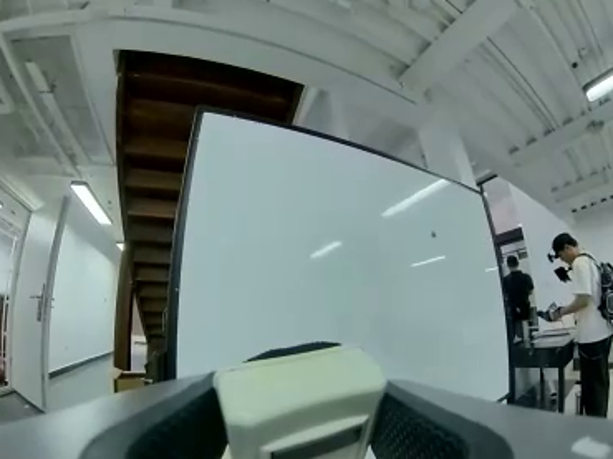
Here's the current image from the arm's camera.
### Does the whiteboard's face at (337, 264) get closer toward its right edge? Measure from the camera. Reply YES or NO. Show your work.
Normal (right, down, forward): x=0.40, y=-0.34, z=-0.85
Result: NO

